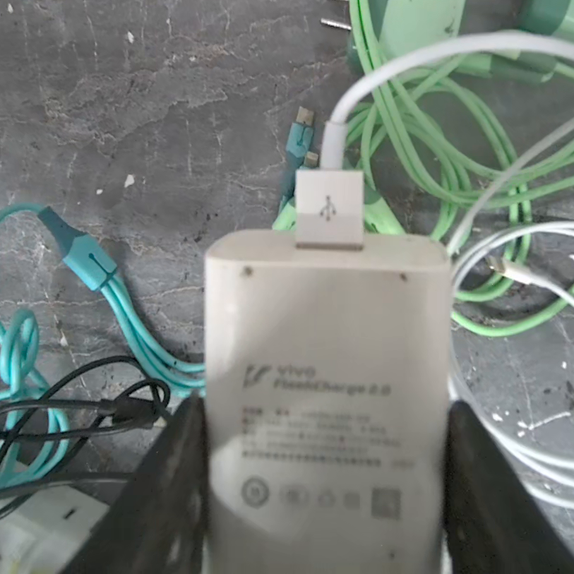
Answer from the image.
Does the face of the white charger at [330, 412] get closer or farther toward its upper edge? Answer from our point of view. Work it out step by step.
Normal (right, down, forward): [-0.16, 0.22, -0.96]
Result: Closer.

